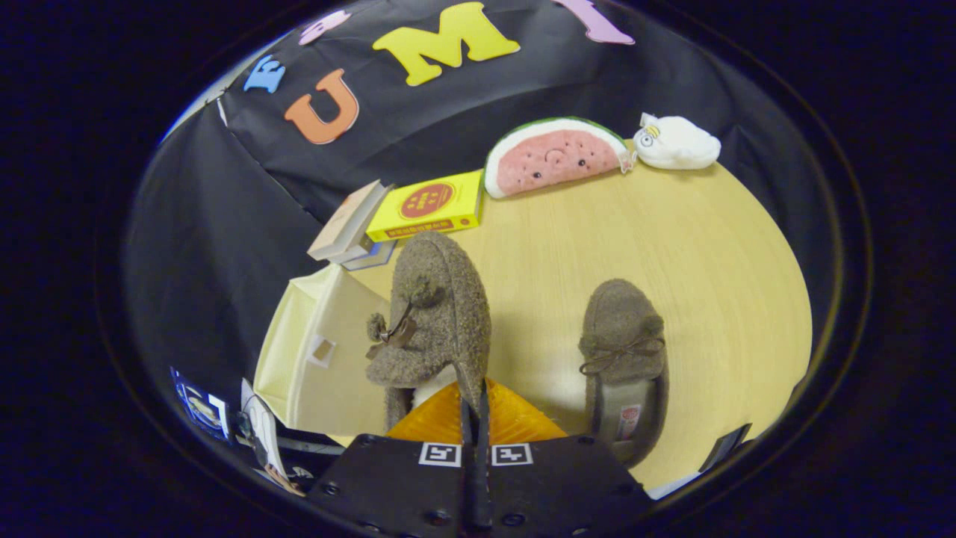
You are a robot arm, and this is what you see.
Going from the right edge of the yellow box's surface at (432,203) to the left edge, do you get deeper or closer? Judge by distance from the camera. deeper
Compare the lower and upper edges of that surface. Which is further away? upper
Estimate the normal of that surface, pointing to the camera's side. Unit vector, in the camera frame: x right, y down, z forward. x=-0.25, y=-0.55, z=-0.80
